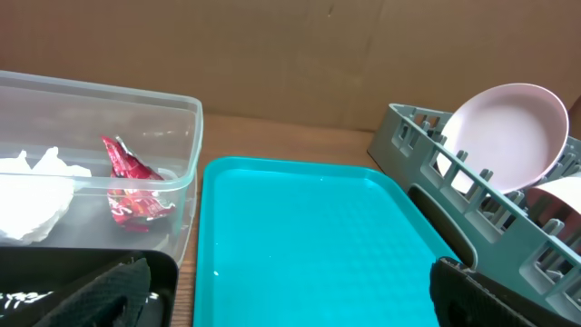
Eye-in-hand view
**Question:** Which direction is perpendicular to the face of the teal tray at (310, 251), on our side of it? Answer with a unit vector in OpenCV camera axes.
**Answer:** (0.22, -0.84, -0.50)

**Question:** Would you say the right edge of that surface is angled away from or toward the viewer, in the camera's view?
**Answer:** away

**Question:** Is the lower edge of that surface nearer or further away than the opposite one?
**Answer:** nearer

